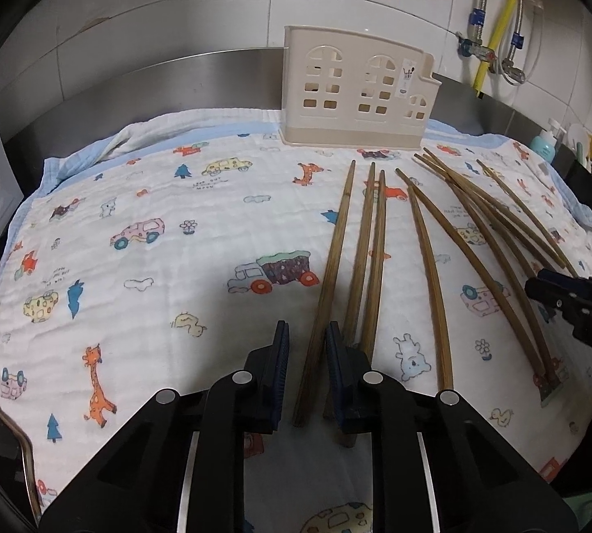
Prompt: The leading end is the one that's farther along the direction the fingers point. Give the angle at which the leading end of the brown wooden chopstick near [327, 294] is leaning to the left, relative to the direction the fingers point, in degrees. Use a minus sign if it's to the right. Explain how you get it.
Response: Ends: upper [352, 159]; lower [297, 426]
Axis, lower to upper (right, down, forward): x=0.24, y=-0.76, z=0.61
Fingers: x=0.03, y=-0.27, z=0.96
Result: -15

